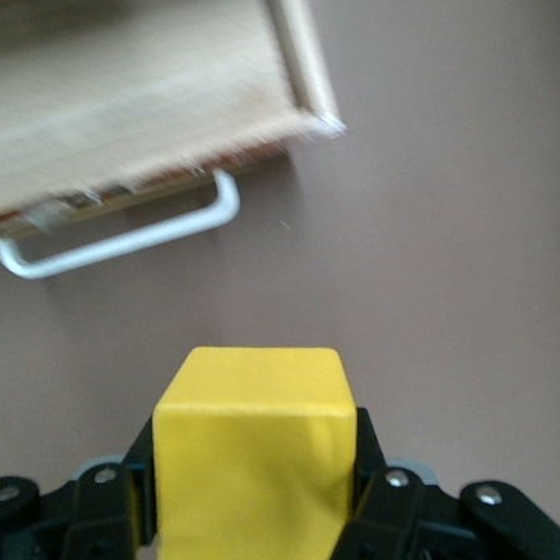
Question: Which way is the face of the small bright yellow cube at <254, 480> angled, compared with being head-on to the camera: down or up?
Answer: Down

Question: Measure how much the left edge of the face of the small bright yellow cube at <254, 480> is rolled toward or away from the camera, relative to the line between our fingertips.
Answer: 0°

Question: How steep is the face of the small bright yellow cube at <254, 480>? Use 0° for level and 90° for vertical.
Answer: 4°

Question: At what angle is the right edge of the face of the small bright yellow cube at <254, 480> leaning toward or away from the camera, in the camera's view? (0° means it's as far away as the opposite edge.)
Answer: Toward the camera by 5°

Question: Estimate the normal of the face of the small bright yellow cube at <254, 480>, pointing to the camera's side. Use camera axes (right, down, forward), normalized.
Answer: [-0.04, 0.14, -0.99]

